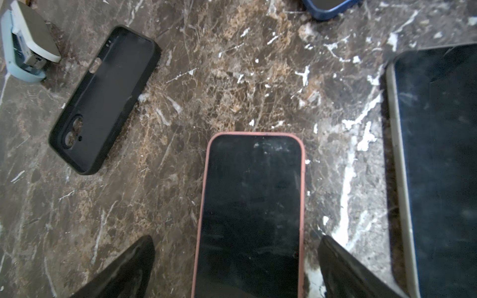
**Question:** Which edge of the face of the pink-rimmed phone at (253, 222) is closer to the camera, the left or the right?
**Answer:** The right edge.

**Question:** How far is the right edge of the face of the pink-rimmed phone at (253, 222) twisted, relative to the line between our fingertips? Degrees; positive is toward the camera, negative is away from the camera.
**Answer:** 16

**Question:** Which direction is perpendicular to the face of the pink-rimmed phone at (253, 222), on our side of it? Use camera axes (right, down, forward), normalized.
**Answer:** (-0.26, -0.13, -0.96)

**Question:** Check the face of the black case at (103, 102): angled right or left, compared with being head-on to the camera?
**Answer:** Left.

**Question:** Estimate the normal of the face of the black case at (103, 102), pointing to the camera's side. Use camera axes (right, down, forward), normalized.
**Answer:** (-0.24, -0.15, -0.96)

